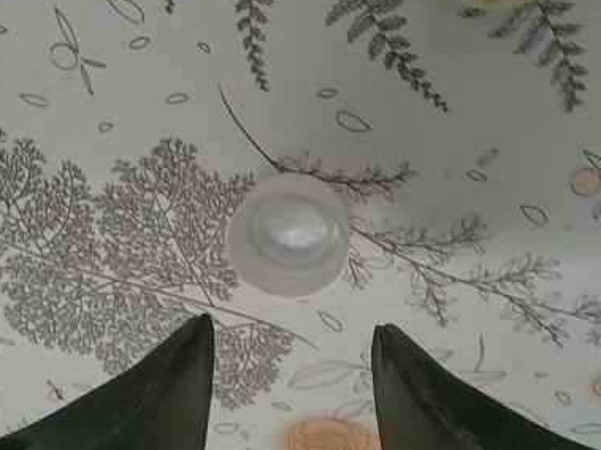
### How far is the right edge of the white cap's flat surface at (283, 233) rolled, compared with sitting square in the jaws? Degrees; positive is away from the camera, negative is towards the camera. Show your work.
Normal (right, down, forward): x=-0.05, y=0.31, z=-0.95
Line between the fingertips: x=1.00, y=0.00, z=0.00
Result: -3

